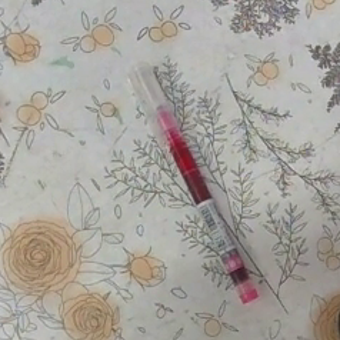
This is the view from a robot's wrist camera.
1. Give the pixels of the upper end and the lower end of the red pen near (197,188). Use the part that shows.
(139,67) and (252,300)
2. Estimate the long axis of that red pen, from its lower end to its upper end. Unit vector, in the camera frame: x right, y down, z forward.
x=-0.41, y=-0.87, z=0.27
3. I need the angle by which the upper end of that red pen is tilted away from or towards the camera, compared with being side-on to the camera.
Away by 14°.
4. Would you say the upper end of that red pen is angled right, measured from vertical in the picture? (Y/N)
N
